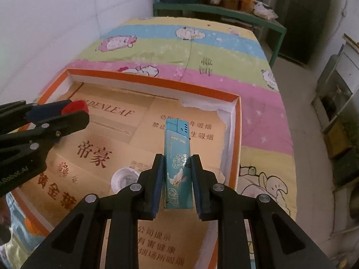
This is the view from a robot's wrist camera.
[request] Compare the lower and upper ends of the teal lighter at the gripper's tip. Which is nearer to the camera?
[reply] Lower
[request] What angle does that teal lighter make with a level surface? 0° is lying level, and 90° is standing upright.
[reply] 5 degrees
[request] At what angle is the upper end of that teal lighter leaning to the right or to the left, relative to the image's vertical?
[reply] Left by 1 degree
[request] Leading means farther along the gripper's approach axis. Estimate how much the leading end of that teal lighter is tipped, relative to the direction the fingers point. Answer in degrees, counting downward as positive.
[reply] -43
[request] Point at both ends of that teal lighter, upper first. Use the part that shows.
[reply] (176,118) and (179,209)
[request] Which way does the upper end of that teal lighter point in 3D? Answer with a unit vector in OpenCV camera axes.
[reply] (-0.03, -0.89, 0.45)
